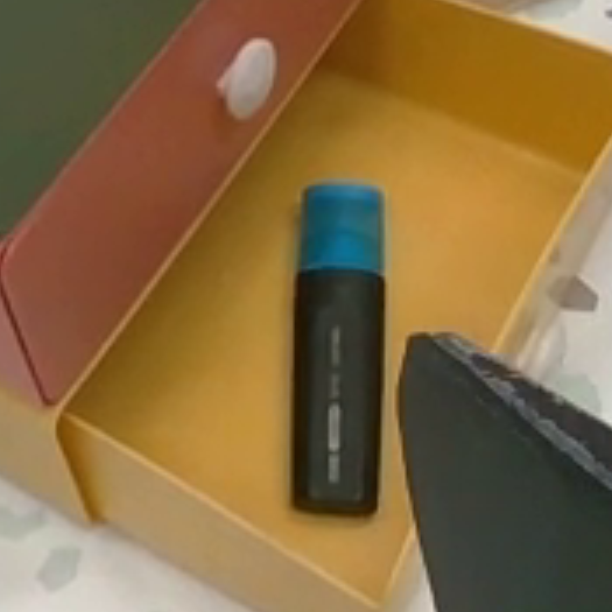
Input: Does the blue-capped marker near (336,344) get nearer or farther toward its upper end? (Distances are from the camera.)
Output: Farther
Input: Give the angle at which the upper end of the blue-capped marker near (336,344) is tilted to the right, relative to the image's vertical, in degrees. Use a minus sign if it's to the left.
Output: 2
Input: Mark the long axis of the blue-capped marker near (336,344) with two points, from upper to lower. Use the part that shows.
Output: (340,180) and (331,514)
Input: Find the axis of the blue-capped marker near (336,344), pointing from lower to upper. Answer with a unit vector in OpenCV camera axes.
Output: (0.04, -0.89, 0.46)
